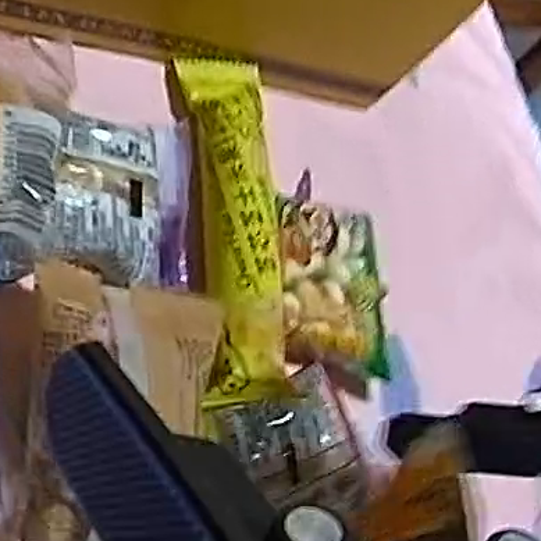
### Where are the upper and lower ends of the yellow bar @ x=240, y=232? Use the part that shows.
x=211, y=51 and x=254, y=414

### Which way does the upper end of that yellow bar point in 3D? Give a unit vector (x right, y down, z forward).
x=-0.13, y=-0.87, z=0.48

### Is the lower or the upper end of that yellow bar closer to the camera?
the lower end

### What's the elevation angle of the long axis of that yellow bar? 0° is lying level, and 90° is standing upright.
5°

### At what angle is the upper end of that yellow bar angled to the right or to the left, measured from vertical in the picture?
7° to the left

